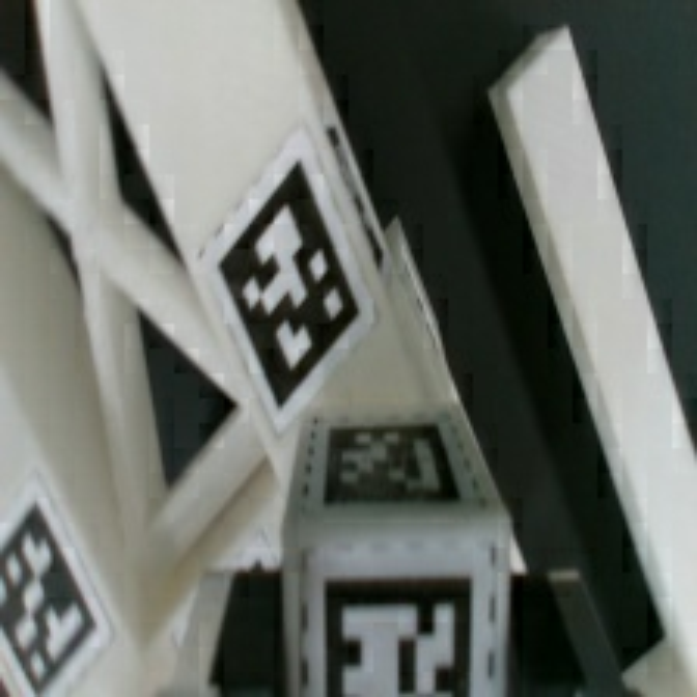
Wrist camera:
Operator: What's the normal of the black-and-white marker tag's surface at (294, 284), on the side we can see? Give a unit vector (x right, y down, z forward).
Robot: (-0.08, 0.26, -0.96)
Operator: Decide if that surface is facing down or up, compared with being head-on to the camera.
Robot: Down
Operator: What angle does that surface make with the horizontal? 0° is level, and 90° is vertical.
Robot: 1°
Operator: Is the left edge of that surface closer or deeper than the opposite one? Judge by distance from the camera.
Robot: Deeper
